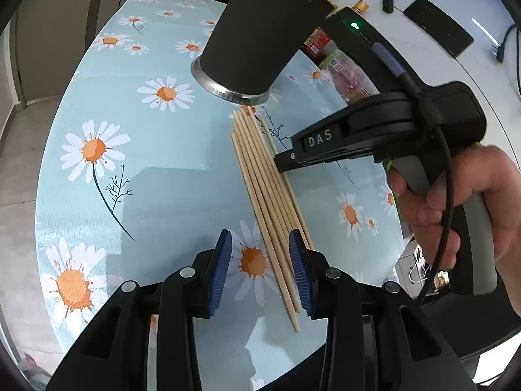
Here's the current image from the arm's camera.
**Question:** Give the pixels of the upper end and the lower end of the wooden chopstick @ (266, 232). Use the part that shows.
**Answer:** (235, 131) and (298, 332)

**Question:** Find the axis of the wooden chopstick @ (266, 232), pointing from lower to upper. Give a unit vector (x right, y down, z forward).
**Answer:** [-0.29, -0.91, 0.31]

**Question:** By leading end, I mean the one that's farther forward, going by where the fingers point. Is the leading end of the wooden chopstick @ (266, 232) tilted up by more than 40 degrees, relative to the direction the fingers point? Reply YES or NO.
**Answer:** YES

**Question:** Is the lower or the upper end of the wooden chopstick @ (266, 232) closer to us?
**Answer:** lower

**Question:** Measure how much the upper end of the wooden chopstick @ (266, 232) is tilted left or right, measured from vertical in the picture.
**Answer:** 17 degrees left

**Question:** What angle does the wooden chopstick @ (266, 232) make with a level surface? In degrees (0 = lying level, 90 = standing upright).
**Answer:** 0 degrees

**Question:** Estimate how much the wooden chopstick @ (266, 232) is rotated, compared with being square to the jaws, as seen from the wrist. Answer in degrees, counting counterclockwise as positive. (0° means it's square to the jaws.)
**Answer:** 21

